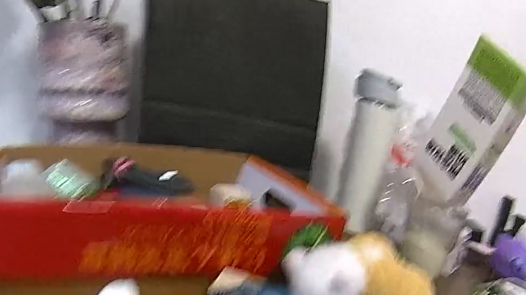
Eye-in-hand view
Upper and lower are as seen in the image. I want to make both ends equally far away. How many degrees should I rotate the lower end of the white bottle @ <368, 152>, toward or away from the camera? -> turn it 3 degrees toward the camera
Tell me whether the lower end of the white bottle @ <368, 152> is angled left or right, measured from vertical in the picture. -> left
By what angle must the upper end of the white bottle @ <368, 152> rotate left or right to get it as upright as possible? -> turn it 2 degrees left
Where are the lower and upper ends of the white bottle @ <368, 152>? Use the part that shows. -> <347, 229> and <383, 74>
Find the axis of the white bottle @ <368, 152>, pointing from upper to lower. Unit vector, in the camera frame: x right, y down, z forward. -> x=-0.22, y=0.97, z=0.11
